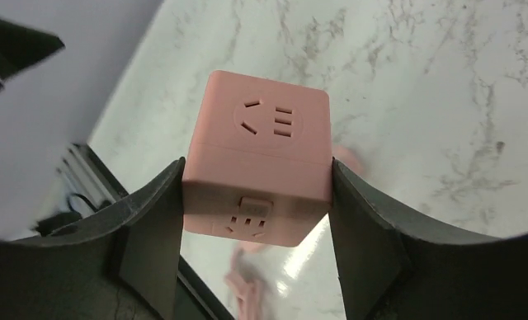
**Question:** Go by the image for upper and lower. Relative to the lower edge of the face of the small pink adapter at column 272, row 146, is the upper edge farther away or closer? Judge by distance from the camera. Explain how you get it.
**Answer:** Normal (right, down, forward): x=0.18, y=-0.40, z=-0.90
Result: farther away

